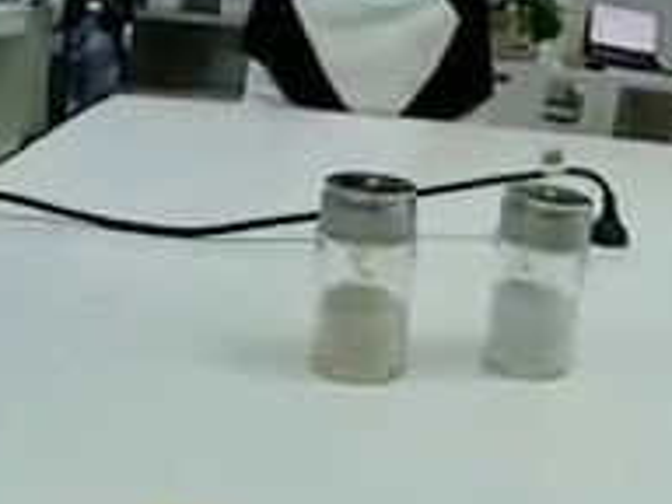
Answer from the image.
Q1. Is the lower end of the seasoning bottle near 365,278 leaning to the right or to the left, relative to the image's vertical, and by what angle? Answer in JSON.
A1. {"direction": "left", "degrees": 6}

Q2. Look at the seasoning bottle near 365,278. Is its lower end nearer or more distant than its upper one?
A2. More distant.

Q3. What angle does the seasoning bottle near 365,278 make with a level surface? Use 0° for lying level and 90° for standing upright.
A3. 87 degrees.

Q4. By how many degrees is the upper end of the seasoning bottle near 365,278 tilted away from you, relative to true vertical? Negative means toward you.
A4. 2

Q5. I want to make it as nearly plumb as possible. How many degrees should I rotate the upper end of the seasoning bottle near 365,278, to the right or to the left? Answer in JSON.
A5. {"turn": "left", "degrees": 2}

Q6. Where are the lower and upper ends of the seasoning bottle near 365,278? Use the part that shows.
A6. 356,382 and 377,174

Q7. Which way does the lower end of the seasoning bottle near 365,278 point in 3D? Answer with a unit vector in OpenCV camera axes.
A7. x=-0.10, y=0.95, z=0.30

